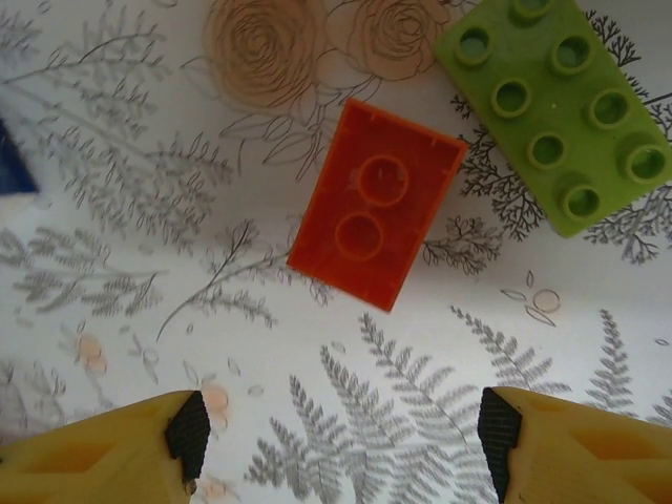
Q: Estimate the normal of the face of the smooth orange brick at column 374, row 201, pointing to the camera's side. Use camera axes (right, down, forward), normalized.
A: (-0.19, 0.26, -0.95)
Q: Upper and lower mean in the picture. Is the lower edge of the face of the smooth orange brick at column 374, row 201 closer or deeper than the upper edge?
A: Deeper.
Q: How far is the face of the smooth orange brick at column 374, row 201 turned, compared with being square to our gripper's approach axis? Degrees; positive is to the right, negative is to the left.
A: -11
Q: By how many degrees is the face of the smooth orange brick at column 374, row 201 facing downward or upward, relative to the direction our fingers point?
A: Upward by 10 degrees.
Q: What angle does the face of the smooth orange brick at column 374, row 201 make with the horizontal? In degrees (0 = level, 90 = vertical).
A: 3 degrees.
